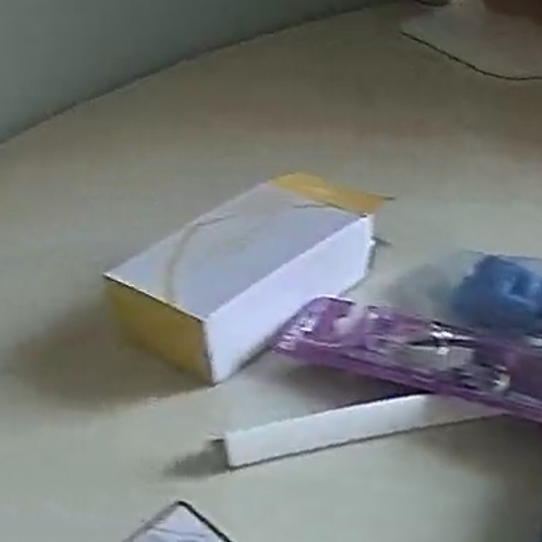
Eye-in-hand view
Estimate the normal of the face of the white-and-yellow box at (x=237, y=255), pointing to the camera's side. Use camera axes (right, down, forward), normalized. [-0.08, -0.82, -0.57]
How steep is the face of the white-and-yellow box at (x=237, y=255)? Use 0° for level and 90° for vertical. 1°
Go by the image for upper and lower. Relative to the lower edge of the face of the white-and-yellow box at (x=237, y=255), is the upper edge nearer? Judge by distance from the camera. no
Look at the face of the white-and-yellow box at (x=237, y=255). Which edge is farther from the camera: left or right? the left edge
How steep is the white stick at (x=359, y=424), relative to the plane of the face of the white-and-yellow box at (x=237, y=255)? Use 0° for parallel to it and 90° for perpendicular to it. 0°
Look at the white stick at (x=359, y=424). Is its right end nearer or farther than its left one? farther
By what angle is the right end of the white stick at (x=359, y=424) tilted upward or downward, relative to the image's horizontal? upward by 10°
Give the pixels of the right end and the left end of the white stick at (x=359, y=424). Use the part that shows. (x=498, y=402) and (x=220, y=453)
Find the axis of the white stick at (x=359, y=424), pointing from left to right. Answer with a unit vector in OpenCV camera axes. [0.97, -0.19, 0.14]
